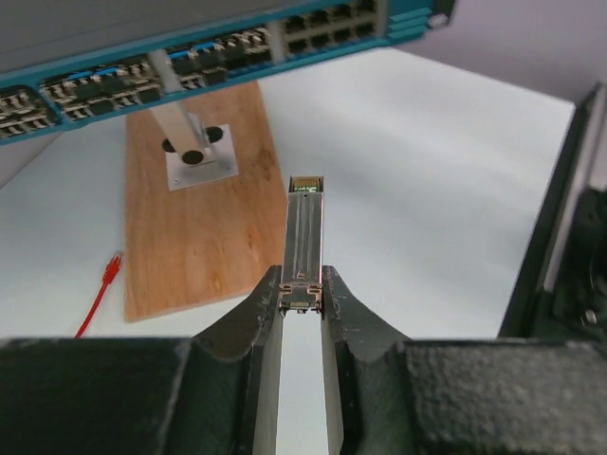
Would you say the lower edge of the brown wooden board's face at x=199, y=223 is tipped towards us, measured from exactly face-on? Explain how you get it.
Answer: Normal (right, down, forward): [-0.05, -0.47, -0.88]
Result: Yes.
